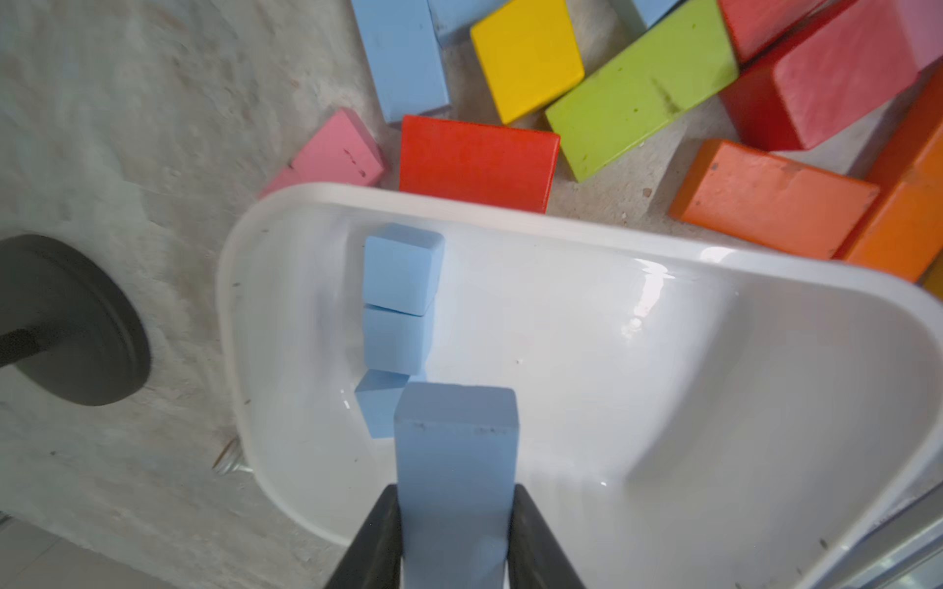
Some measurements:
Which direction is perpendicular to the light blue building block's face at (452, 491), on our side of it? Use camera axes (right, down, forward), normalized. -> [0.01, 0.25, -0.97]
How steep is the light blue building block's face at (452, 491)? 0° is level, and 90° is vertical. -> 9 deg.
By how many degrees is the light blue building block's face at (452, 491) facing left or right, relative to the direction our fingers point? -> Left by 2 deg.
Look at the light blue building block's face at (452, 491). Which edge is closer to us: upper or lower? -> Upper.
